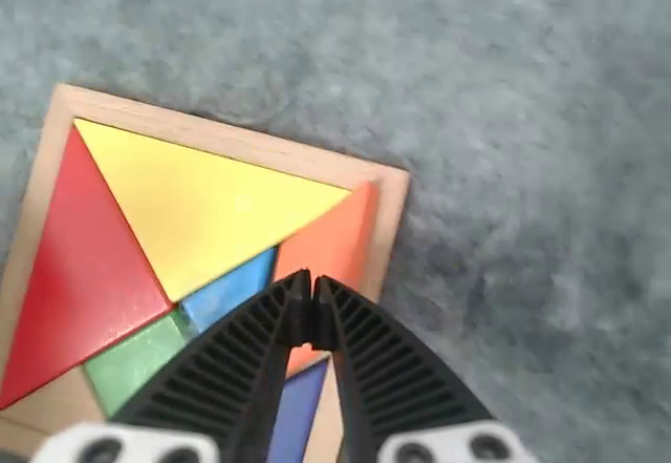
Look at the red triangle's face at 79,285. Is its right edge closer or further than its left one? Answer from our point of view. Closer.
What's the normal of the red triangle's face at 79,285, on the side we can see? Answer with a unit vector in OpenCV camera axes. [-0.14, -0.02, -0.99]
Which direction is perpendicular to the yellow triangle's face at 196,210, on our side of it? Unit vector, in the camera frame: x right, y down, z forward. [-0.10, -0.02, -0.99]
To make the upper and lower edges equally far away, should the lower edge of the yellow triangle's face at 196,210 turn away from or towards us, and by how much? Turn it away from us by 4°.
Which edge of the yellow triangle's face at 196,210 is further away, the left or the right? Left.
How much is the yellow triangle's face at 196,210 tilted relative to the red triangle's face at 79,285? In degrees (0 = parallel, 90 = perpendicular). 2°.
